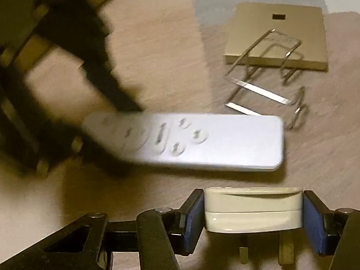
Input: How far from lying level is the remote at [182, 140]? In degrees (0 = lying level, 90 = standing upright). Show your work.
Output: Ends: right [283, 148]; left [81, 130]
Axis, left to right (right, down, forward): (0.93, 0.07, -0.37)
Up: (-0.19, -0.55, -0.81)
Result: 5°.
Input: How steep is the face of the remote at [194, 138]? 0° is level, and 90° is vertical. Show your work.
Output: Normal (right, down, forward): (-0.28, -0.49, -0.82)
Up: (-0.19, -0.55, -0.81)
Result: 6°.
